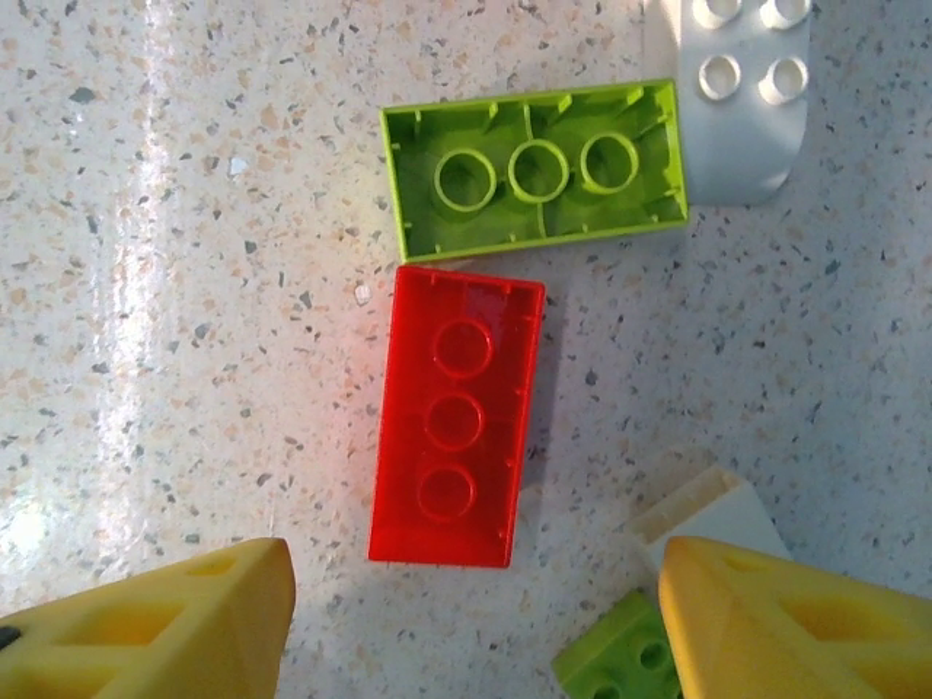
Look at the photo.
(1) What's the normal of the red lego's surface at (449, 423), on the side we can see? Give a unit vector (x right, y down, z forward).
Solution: x=0.13, y=0.07, z=-0.99
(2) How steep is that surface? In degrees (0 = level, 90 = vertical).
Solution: 1°
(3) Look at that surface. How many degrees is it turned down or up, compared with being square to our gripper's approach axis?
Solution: Up by 22°
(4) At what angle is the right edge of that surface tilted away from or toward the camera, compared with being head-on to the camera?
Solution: Away from the camera by 6°
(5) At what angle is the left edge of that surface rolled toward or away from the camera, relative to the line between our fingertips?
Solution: Toward the camera by 8°
